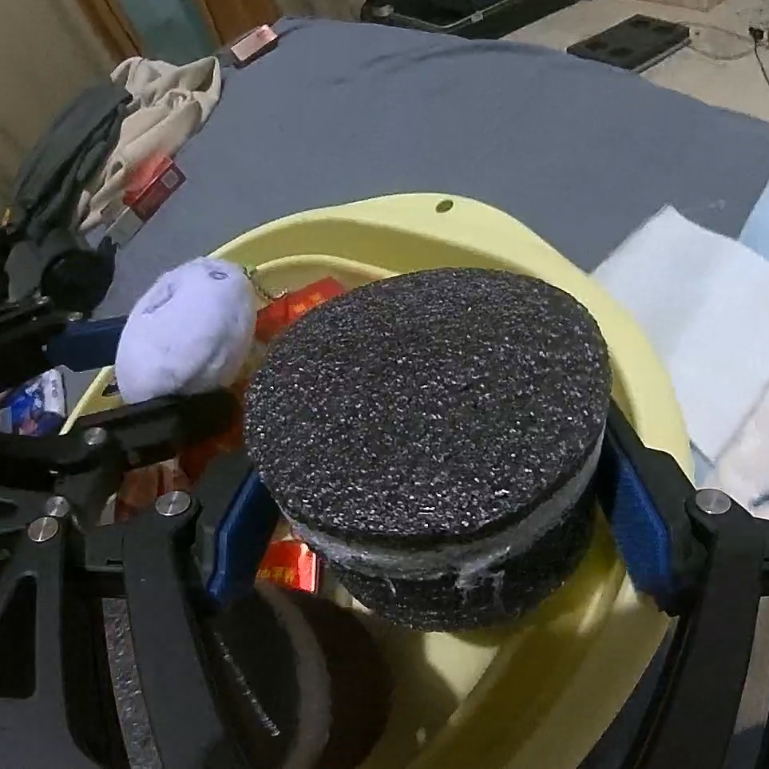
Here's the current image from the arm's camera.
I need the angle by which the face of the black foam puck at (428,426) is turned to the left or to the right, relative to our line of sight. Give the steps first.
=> Normal (right, down, forward): (-0.17, -0.67, -0.73)
Result: 8 deg to the left
